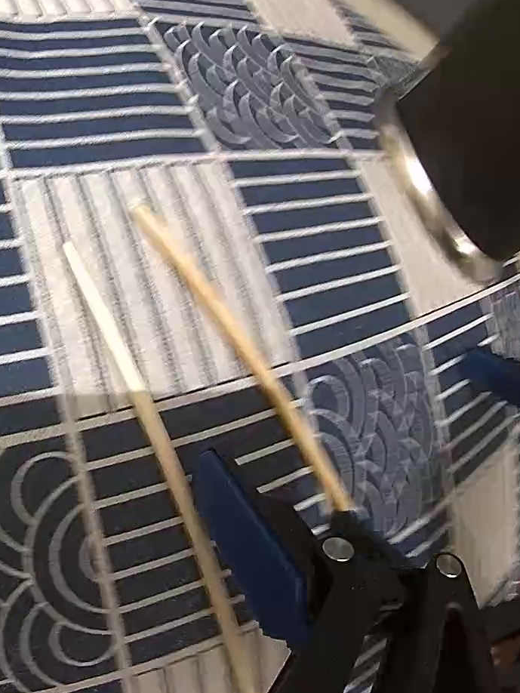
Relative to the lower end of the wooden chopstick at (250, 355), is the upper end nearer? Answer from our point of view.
Yes.
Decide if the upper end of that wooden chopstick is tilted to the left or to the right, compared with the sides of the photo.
To the left.
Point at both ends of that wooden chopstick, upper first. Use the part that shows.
(134, 206) and (347, 513)
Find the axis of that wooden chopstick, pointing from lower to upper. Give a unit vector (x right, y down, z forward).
x=-0.59, y=-0.79, z=-0.18
